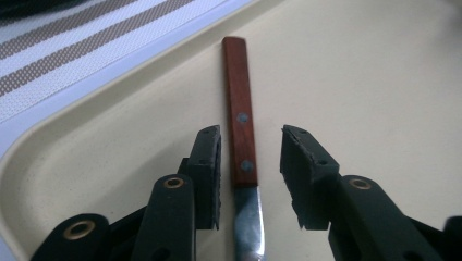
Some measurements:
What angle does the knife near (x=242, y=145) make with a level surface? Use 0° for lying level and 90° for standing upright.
2°

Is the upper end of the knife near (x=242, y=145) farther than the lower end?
yep

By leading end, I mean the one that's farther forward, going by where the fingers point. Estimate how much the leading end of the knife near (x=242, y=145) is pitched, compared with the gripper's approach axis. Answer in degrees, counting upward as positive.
51

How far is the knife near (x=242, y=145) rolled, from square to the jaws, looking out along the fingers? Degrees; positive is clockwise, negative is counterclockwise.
-4

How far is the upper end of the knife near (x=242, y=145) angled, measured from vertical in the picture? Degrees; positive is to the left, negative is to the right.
5

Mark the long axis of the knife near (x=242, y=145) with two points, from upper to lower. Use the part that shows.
(x=233, y=36) and (x=251, y=260)

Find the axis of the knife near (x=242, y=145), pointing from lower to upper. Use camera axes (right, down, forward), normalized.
x=-0.06, y=-0.93, z=0.37

